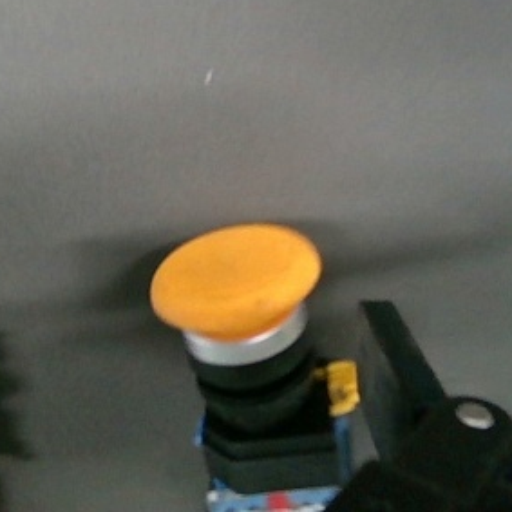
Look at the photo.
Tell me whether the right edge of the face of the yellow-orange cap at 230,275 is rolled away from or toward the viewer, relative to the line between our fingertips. toward the viewer
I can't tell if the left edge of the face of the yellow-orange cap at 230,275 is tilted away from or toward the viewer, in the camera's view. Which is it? away from the viewer
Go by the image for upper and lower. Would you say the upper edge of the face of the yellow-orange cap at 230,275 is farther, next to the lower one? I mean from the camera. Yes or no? yes
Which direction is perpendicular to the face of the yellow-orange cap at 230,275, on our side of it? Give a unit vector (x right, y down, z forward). [-0.12, -0.75, -0.65]
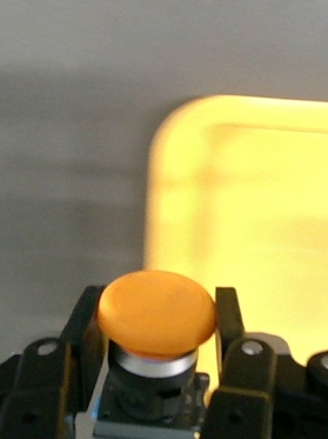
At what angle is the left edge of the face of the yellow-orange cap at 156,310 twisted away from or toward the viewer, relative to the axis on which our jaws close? toward the viewer by 4°
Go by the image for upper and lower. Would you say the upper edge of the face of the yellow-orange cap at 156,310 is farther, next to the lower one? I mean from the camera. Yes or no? yes
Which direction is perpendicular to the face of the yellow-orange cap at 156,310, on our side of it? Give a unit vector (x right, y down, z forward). [0.04, -0.83, -0.55]
